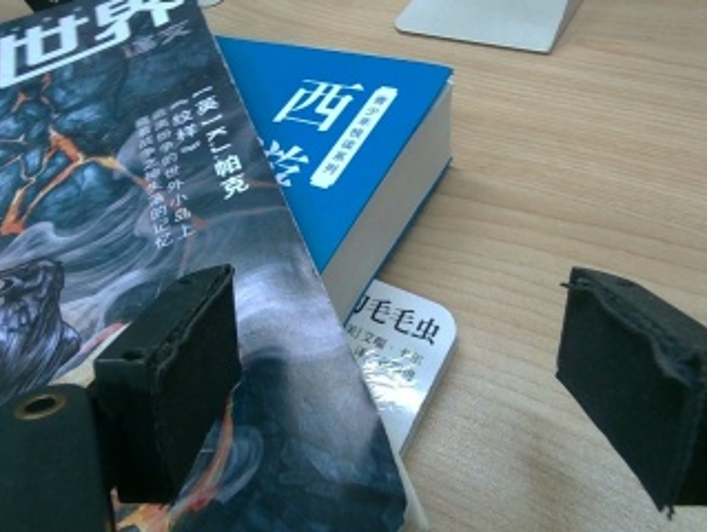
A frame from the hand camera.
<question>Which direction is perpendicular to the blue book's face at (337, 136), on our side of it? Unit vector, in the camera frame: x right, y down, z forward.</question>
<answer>(-0.22, -0.54, -0.81)</answer>
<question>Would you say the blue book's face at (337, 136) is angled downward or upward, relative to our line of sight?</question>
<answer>upward</answer>
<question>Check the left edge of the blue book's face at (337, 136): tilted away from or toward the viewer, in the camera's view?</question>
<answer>away from the viewer</answer>
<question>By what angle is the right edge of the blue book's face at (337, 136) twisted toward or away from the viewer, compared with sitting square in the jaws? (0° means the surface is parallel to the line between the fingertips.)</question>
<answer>toward the viewer by 13 degrees</answer>
